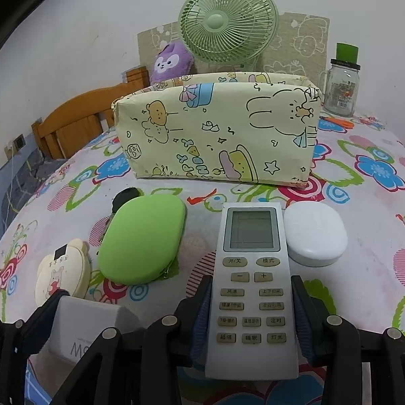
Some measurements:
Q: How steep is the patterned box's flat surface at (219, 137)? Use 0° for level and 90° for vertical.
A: 89 degrees
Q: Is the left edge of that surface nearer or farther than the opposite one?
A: Farther
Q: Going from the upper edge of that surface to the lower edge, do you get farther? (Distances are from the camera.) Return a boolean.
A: True
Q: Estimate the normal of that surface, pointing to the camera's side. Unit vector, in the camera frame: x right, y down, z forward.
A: [-0.32, 0.66, -0.68]
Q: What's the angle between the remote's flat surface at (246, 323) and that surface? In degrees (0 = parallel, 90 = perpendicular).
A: 88 degrees
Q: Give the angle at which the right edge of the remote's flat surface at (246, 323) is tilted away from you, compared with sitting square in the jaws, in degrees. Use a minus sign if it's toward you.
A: -4
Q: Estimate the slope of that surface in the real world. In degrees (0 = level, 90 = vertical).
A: 5 degrees
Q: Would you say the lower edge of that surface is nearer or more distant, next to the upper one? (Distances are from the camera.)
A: Nearer
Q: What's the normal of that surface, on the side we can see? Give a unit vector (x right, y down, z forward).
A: [-0.24, -0.72, -0.65]
